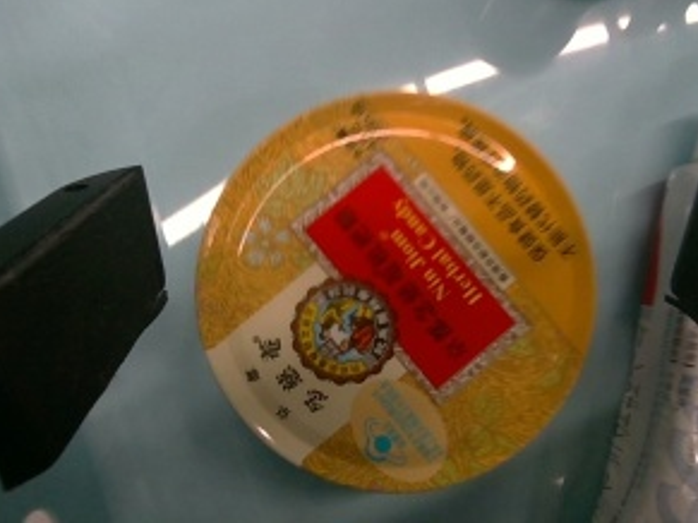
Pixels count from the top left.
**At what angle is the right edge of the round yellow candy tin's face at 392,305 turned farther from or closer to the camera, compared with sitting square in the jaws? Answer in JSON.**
{"direction": "none", "degrees": 0}

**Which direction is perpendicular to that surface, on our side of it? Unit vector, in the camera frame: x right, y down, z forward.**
[-0.06, 0.02, -1.00]

